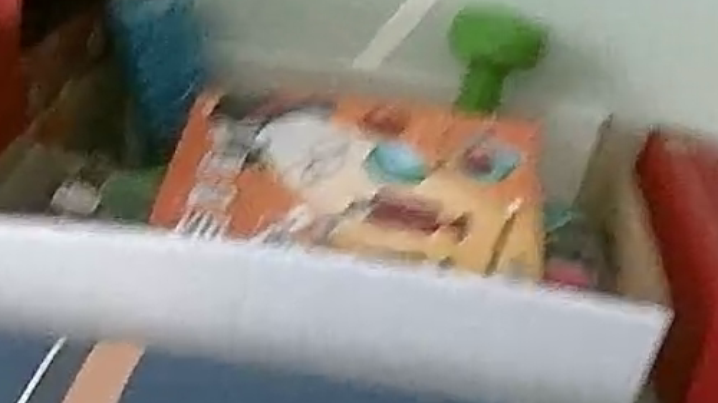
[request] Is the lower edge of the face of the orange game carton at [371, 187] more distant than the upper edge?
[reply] nope
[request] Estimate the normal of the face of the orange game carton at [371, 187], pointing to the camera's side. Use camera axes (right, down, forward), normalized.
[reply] [0.06, -0.72, -0.69]
